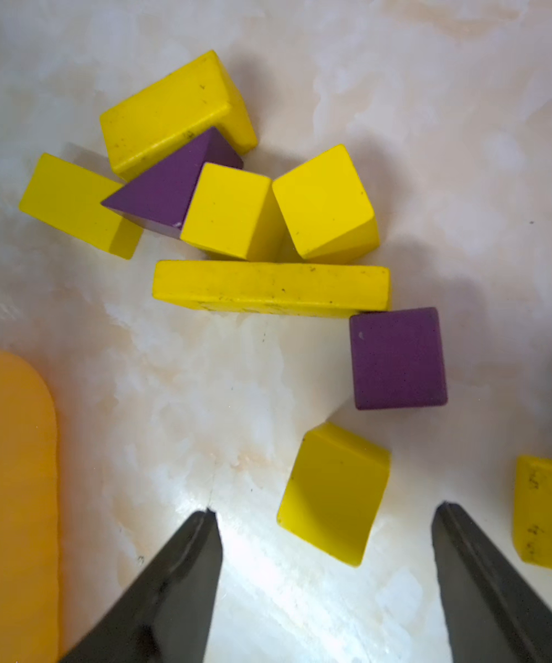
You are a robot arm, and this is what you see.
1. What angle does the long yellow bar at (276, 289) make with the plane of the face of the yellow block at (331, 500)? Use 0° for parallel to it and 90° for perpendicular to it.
0 deg.
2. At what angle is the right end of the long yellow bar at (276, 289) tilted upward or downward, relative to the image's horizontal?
2 deg down.
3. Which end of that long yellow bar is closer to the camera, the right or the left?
Right.
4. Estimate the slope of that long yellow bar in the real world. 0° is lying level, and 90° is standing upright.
0 deg.
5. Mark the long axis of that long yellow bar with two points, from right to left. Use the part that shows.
(390, 293) and (152, 284)
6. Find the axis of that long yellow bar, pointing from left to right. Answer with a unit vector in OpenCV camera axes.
[0.94, 0.06, -0.35]
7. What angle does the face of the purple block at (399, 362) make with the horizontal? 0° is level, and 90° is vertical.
1 deg.
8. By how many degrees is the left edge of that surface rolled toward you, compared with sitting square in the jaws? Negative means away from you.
-13
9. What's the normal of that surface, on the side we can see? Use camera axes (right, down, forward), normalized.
[-0.36, -0.11, -0.93]
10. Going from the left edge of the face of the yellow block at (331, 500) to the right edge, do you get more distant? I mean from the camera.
No.
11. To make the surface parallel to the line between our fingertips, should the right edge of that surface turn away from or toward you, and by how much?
Turn it 12 deg away from me.
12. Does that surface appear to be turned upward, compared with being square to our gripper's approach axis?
Yes.
